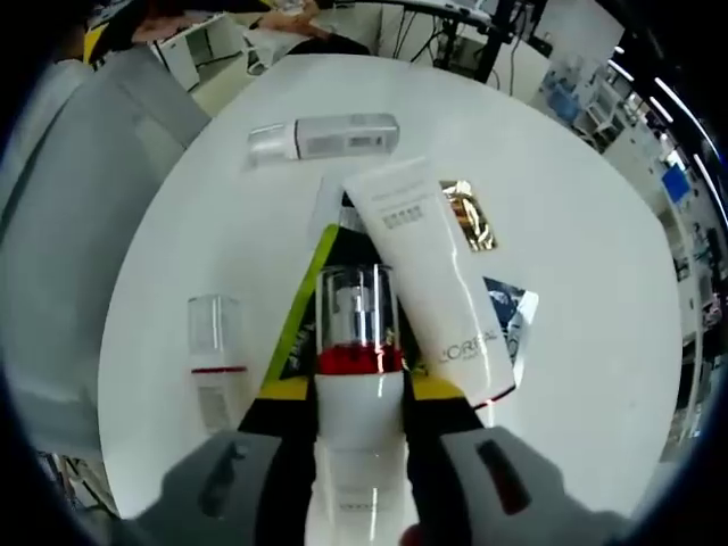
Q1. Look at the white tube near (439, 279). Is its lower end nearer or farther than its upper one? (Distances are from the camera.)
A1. nearer

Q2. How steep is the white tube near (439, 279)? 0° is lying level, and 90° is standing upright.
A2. 3°

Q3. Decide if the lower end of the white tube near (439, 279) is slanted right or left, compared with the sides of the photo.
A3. right

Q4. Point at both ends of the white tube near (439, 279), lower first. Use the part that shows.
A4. (483, 402) and (381, 159)

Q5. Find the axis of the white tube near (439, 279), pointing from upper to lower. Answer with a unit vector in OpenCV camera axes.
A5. (0.30, 0.89, -0.35)

